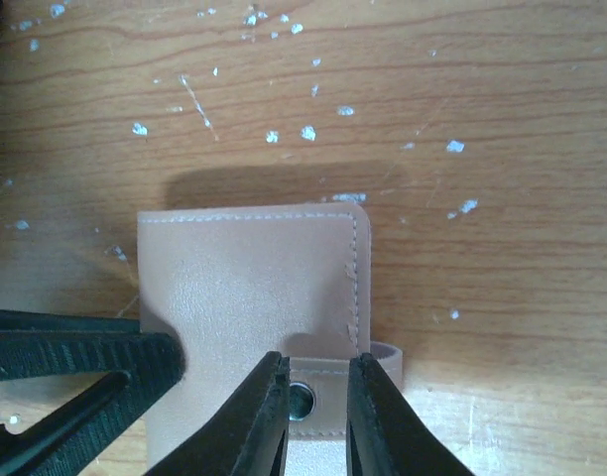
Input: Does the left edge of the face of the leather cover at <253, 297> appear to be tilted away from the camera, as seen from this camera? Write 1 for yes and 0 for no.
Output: 1
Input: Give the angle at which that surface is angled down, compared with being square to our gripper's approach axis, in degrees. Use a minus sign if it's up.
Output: -23
